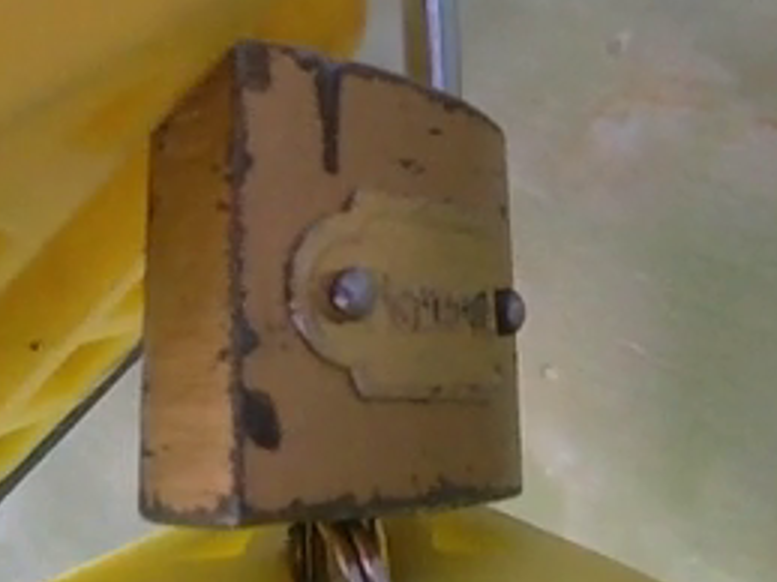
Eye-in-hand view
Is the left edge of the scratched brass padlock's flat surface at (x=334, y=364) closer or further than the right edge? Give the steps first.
Normal (right, down, forward): (0.74, -0.01, -0.67)
Result: closer
